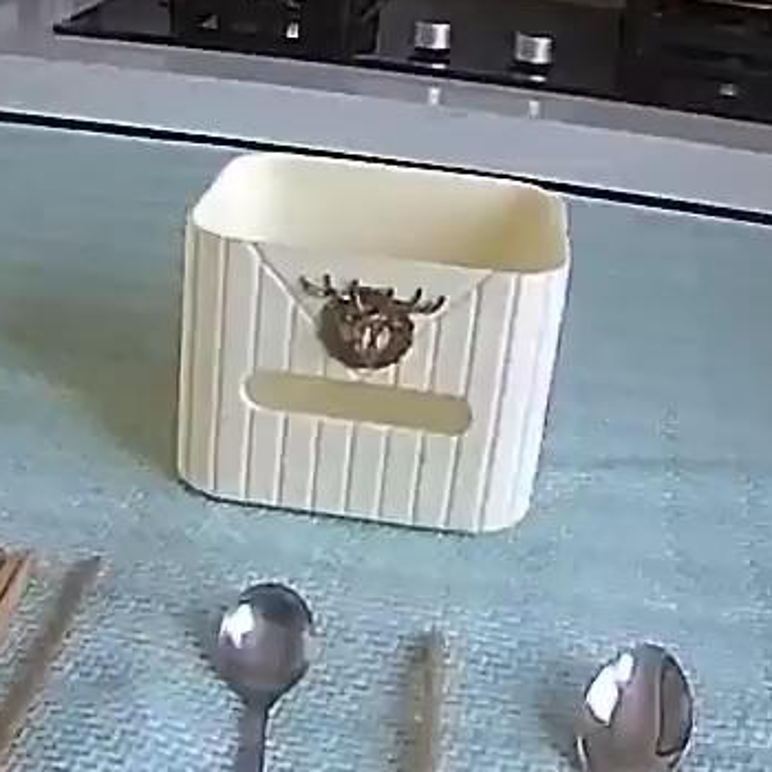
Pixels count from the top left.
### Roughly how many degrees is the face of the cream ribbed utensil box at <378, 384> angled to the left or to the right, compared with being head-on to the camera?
7 deg to the left

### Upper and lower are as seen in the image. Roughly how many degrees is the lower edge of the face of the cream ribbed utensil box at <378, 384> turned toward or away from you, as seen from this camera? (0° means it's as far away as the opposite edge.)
26 deg away from me

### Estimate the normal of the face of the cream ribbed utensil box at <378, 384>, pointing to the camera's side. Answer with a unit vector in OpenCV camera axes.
x=-0.10, y=0.44, z=-0.89

